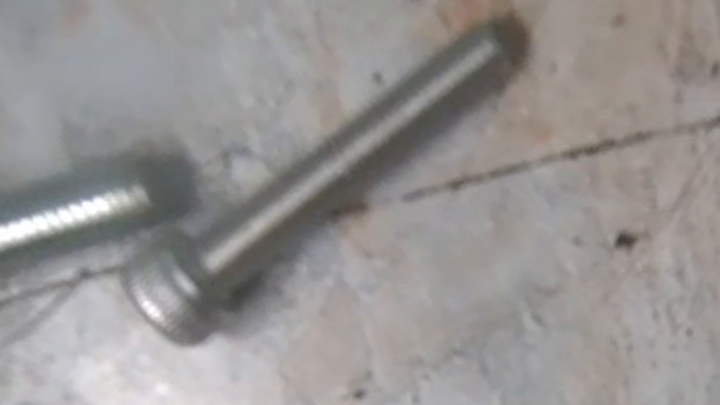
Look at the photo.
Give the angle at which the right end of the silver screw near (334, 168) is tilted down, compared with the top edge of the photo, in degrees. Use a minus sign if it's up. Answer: -38
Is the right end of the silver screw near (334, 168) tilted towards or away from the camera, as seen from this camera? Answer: Towards the camera
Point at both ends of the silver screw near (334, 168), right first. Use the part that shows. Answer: (518, 23) and (145, 317)
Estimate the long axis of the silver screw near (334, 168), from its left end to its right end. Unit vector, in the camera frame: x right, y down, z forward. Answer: [0.78, -0.59, -0.21]
